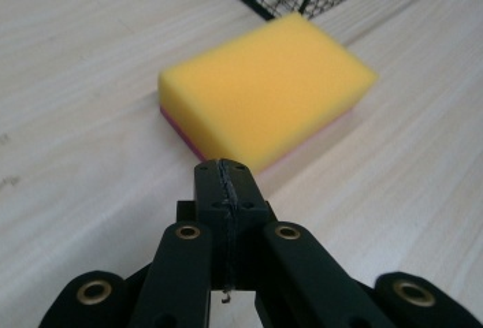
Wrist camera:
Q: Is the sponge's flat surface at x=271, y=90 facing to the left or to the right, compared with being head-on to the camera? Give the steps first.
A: Normal (right, down, forward): (0.26, -0.46, -0.85)
Result: Right.
